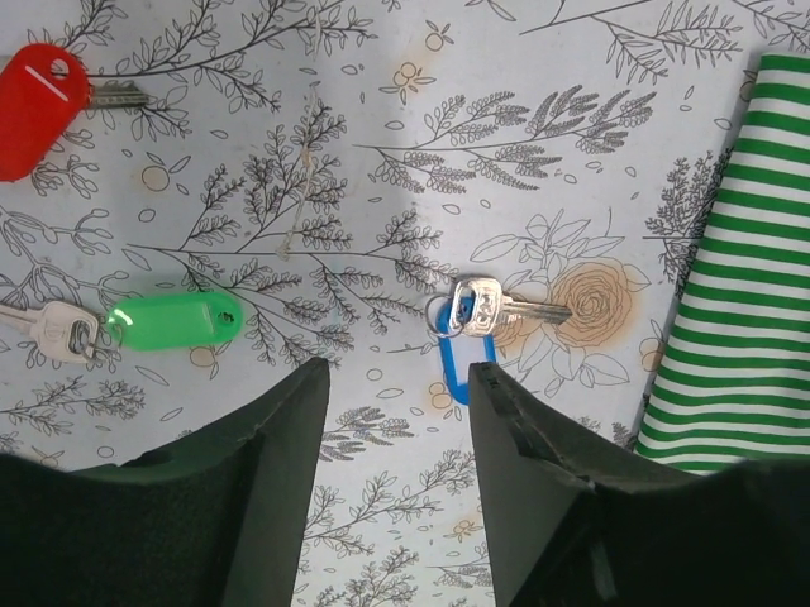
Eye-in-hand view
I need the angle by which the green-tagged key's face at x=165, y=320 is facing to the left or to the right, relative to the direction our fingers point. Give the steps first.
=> Normal (right, down, forward): x=0.13, y=0.39, z=-0.91
Fingers: x=0.00, y=-0.76, z=0.65
Result: to the right by 9 degrees
